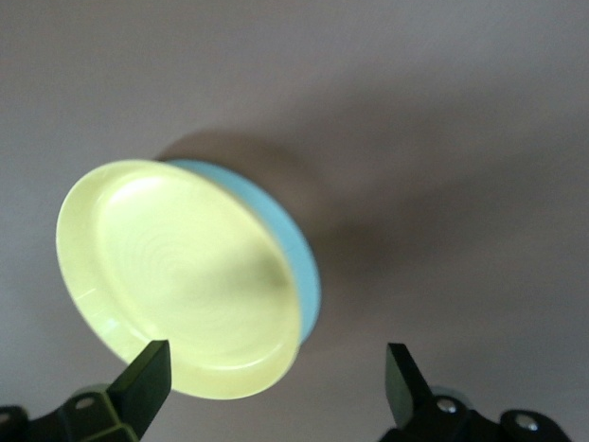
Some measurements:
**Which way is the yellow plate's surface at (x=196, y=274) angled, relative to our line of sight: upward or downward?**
Downward.

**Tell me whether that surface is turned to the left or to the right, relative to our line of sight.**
To the left.

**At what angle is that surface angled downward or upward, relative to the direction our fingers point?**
Downward by 14°.

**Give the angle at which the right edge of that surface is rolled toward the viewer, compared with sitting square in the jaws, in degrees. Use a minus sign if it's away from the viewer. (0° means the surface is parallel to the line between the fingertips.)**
18

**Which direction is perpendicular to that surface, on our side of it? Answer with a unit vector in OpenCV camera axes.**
x=-0.32, y=0.35, z=-0.88

